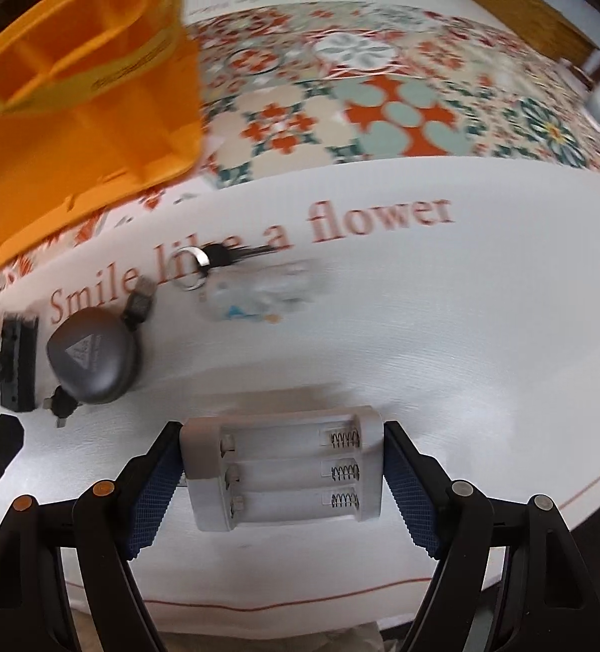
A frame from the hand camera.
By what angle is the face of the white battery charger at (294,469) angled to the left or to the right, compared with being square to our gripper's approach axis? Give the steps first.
Normal (right, down, forward): x=0.02, y=-0.13, z=-0.99
Fingers: x=-0.06, y=-0.19, z=0.98
Result: To the left by 2°.

